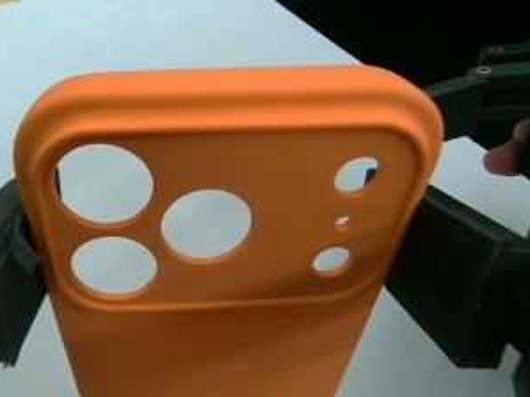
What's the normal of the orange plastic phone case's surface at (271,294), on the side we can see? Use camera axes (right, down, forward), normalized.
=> (0.24, 0.52, -0.82)
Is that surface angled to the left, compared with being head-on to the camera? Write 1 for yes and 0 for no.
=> 0
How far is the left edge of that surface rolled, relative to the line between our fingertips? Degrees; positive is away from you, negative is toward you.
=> -2
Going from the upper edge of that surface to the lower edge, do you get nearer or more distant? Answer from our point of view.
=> more distant
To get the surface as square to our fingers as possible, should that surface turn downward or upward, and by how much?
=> turn it 12° upward
